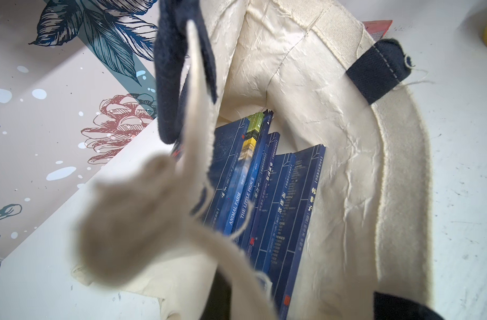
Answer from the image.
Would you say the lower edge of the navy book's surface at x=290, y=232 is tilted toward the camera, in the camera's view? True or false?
true

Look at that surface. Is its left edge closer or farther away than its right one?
farther away

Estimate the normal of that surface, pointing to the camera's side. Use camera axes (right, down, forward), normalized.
(-0.53, -0.53, -0.66)

